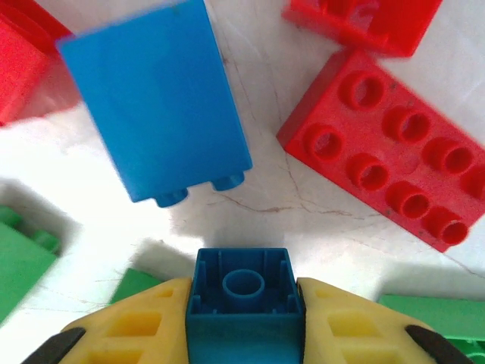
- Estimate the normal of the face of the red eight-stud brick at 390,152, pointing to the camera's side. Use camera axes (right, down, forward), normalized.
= [0.01, 0.35, -0.94]
